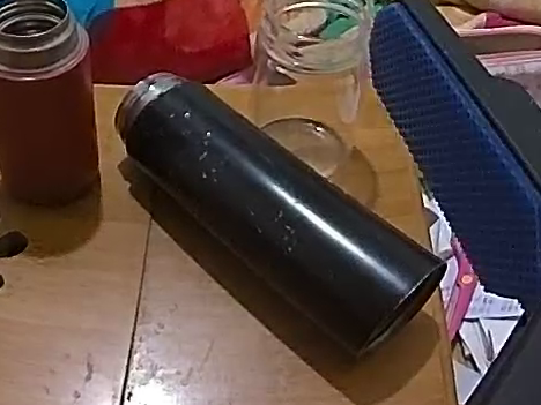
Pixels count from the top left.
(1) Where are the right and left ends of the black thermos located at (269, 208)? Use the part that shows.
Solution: (406, 321) and (134, 86)
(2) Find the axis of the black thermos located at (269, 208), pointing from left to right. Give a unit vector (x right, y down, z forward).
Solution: x=0.67, y=0.61, z=-0.41
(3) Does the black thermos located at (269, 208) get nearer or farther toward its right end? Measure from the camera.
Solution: nearer
